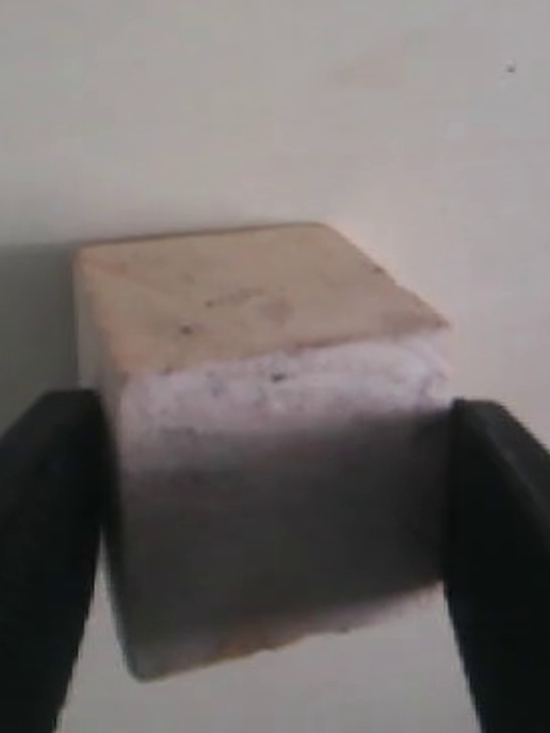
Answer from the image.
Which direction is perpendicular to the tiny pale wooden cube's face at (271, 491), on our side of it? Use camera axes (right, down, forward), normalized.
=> (0.26, 0.35, -0.90)
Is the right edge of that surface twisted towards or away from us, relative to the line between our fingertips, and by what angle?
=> Away by 15 degrees
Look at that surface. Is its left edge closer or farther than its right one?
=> Closer
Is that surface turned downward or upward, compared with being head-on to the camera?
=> Down
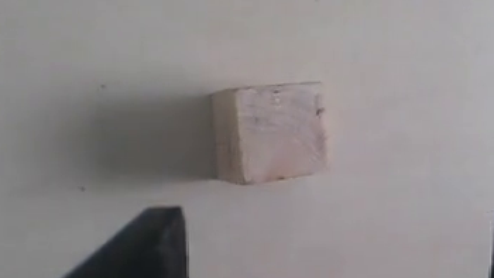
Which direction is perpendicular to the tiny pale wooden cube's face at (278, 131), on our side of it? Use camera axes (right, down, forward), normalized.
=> (0.29, -0.02, -0.96)
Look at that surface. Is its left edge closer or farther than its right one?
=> Closer
